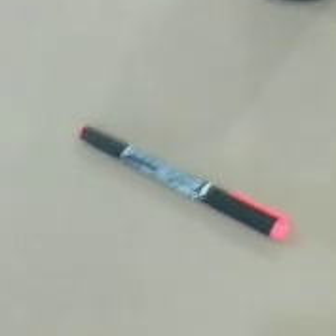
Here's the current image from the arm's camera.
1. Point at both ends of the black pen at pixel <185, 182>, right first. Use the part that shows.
<289, 233> and <79, 132>
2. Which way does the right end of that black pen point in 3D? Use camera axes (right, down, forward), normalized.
(0.84, 0.40, -0.36)
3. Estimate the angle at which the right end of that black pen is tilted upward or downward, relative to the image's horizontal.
down by 26 degrees
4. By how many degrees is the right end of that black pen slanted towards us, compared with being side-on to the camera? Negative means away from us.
20
